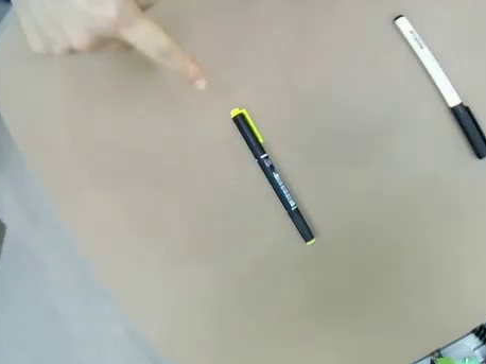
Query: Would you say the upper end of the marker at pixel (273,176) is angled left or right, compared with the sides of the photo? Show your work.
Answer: Ends: upper (235,109); lower (310,243)
Result: Left
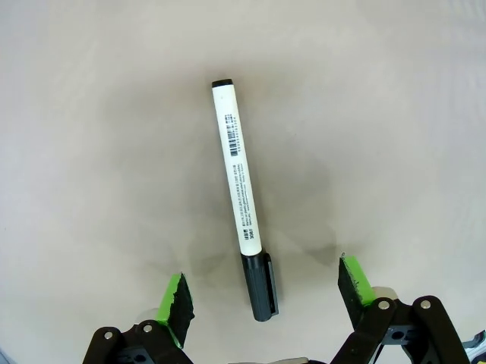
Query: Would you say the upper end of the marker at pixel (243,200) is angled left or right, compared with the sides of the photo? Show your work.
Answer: Ends: upper (219,80); lower (266,320)
Result: Left
